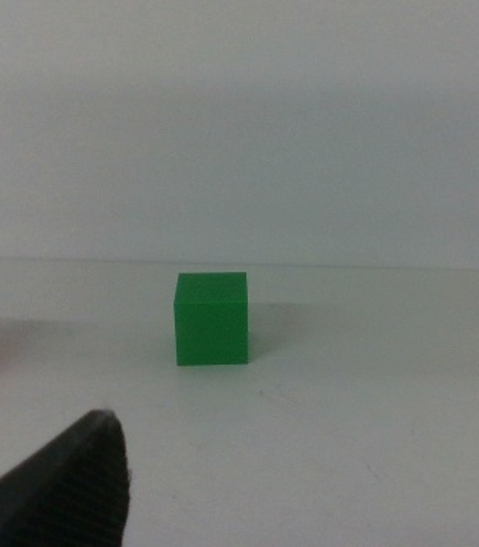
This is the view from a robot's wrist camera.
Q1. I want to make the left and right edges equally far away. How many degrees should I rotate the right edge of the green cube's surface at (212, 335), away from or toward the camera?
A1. turn it 3° toward the camera

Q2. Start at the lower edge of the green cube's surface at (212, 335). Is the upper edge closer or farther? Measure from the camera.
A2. closer

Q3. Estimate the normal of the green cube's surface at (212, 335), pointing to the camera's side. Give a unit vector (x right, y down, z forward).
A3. [0.08, 0.44, -0.89]

